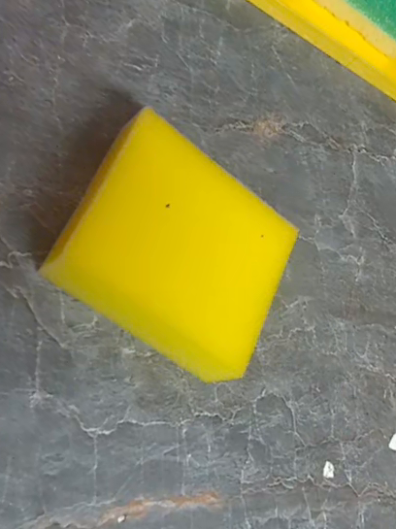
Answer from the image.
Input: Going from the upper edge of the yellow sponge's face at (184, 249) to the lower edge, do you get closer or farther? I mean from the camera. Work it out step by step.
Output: Normal (right, down, forward): x=0.48, y=-0.17, z=-0.86
Result: Closer
